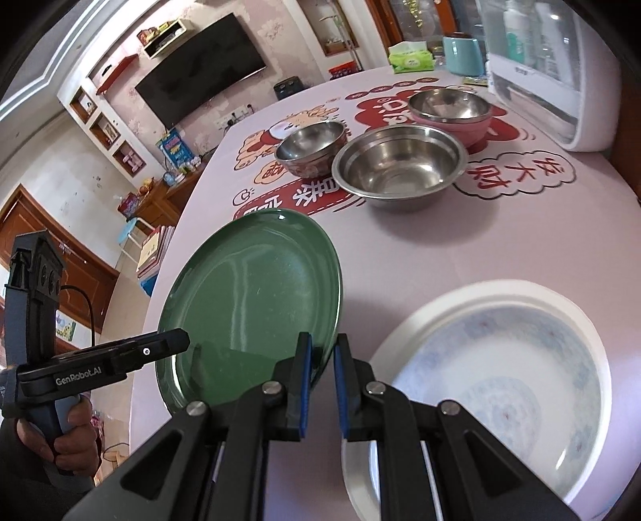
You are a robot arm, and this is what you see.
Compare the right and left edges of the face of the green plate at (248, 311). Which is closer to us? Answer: Right
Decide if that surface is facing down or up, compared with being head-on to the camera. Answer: Up
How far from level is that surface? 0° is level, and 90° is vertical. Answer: 6 deg
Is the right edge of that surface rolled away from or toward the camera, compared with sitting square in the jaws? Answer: Toward
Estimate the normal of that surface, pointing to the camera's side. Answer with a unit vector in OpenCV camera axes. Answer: x=-0.42, y=-0.45, z=-0.79
